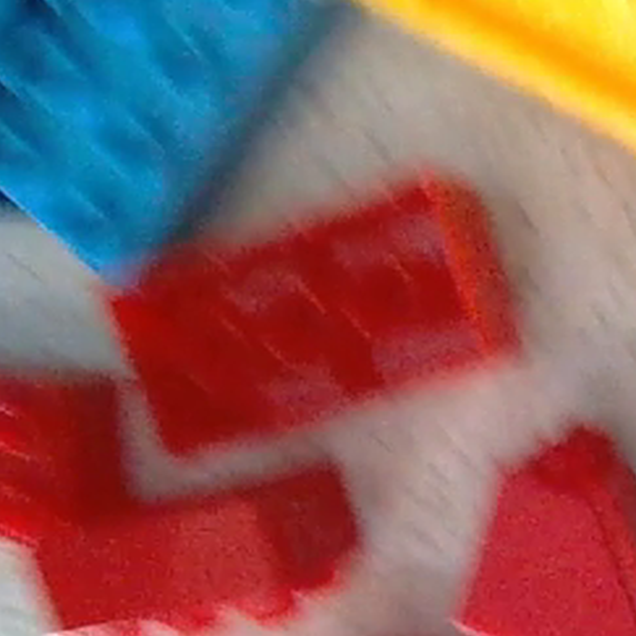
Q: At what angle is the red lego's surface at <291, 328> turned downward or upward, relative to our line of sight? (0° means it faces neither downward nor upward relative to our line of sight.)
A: 5 degrees downward.
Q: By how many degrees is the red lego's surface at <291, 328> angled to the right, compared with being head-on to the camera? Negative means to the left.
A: -29
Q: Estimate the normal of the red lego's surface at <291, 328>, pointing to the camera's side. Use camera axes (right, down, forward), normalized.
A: (-0.46, 0.07, -0.89)
